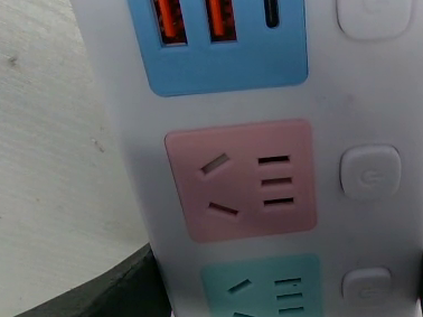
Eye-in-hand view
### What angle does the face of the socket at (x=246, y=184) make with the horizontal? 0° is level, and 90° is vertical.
1°.

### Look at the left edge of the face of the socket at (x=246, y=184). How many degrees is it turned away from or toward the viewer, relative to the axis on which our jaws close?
Toward the viewer by 6°.

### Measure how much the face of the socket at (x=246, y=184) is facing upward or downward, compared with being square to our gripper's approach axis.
Upward by 17°.

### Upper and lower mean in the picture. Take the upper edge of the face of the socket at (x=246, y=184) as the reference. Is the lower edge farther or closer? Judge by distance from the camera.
Farther.

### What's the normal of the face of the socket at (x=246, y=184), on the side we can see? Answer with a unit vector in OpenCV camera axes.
x=-0.10, y=0.50, z=-0.86

